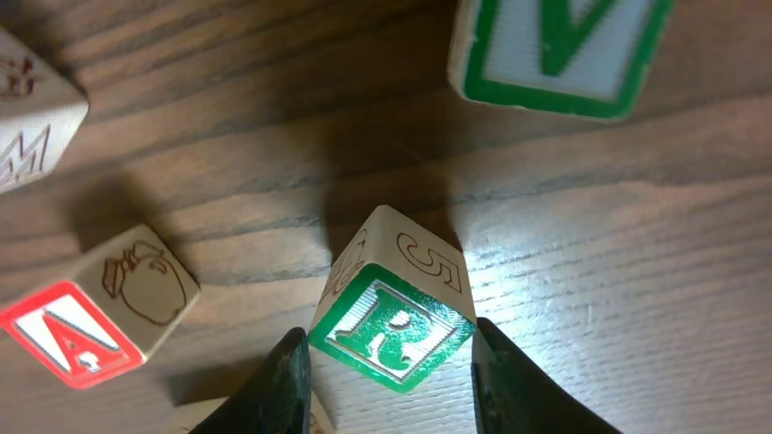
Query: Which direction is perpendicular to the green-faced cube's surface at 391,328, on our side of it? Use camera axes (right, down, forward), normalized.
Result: x=-0.04, y=0.34, z=-0.94
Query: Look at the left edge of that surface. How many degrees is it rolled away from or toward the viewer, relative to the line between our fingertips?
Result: away from the viewer by 2°
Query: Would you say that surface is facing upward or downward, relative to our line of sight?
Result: downward
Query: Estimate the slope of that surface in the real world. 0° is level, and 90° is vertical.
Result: 5°
